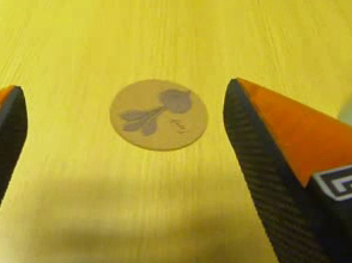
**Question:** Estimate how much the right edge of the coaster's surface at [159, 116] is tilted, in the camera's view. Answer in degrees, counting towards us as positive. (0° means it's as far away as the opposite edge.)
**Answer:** -12

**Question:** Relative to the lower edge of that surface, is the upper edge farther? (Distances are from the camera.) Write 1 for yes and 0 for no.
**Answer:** 1

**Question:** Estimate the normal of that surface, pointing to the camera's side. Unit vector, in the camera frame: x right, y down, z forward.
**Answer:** [0.20, -0.49, -0.85]

